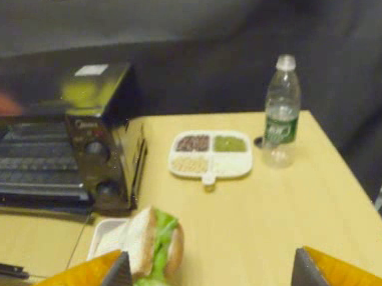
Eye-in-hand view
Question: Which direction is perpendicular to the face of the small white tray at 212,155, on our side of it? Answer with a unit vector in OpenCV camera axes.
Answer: (-0.08, -0.83, -0.55)

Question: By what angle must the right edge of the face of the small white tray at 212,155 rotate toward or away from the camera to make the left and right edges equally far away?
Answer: turn it away from the camera by 4 degrees

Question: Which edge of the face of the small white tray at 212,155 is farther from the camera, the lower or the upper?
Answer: upper

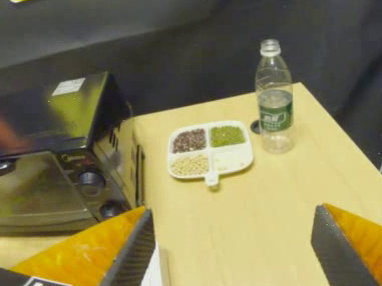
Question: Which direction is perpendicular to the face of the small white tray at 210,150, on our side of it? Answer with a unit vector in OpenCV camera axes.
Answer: (-0.23, -0.74, -0.64)

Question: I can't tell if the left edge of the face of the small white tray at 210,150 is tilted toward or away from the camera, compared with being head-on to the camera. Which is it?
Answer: away

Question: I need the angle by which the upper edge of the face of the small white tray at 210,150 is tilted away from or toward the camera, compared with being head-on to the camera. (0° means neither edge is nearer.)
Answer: away by 47 degrees

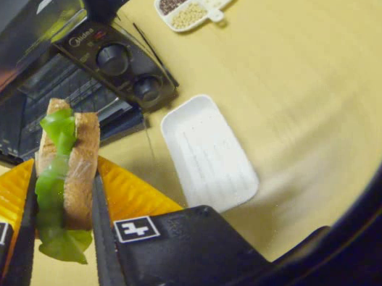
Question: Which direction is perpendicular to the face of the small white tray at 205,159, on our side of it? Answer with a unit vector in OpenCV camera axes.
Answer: (-0.39, -0.20, -0.90)

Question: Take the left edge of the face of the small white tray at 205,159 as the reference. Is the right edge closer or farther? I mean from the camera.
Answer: closer

